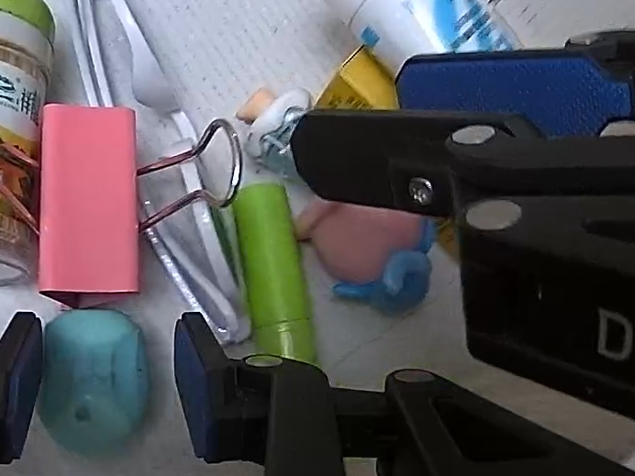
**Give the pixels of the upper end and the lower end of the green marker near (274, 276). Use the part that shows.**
(258, 183) and (289, 370)

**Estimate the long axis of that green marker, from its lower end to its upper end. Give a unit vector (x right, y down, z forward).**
[-0.19, -0.97, 0.16]

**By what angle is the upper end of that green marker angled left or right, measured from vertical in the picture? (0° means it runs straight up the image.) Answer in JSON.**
{"direction": "left", "degrees": 10}

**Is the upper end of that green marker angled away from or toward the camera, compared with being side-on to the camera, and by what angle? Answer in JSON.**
{"direction": "away", "degrees": 7}

